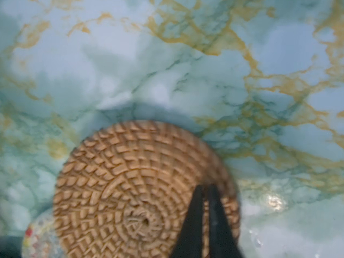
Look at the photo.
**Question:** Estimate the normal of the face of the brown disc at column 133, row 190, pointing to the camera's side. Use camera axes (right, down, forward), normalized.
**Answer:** (-0.22, 0.31, -0.92)

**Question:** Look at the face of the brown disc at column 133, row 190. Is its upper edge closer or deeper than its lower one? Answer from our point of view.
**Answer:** closer

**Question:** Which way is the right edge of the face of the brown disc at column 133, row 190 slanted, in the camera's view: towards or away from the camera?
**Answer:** towards

